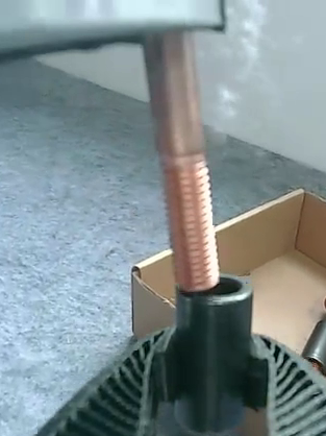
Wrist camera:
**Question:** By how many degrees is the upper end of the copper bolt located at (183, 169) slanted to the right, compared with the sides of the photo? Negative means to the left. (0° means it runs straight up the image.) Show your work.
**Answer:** Ends: upper (166, 32); lower (198, 291)
Result: -7

